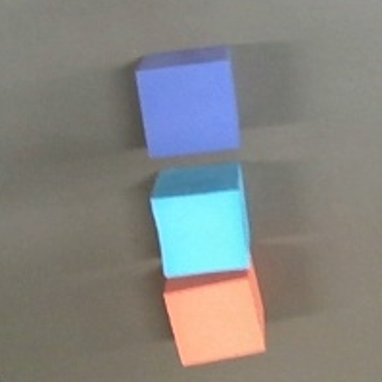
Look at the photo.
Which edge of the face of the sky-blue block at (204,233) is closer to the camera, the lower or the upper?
upper
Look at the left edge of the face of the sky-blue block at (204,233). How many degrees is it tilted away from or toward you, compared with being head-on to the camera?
4 degrees away
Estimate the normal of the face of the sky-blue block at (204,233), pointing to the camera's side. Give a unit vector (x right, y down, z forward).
x=-0.08, y=0.39, z=-0.92
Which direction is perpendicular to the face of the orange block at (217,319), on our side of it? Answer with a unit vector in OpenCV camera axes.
x=-0.05, y=0.35, z=-0.94
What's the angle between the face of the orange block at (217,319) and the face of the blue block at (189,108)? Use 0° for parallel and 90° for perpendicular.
4 degrees
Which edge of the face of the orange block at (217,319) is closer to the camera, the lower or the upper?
upper
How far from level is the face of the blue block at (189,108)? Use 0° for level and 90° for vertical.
2 degrees
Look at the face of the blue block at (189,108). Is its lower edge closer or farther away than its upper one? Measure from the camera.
farther away
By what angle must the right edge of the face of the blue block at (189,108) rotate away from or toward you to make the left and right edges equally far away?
turn it 5 degrees away from me
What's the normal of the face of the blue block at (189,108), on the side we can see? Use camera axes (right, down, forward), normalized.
x=-0.07, y=0.40, z=-0.91
